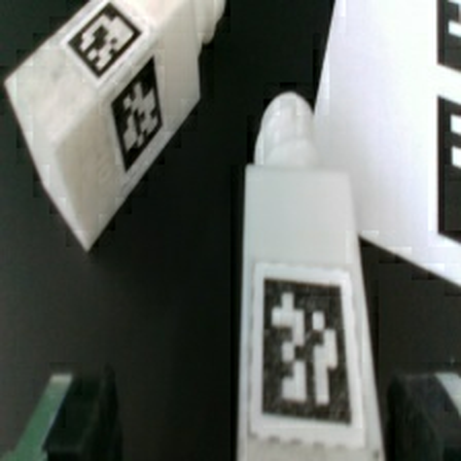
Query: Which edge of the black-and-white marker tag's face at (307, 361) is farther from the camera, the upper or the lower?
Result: Upper
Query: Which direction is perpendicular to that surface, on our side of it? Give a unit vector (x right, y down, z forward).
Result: (-0.04, -0.64, -0.77)
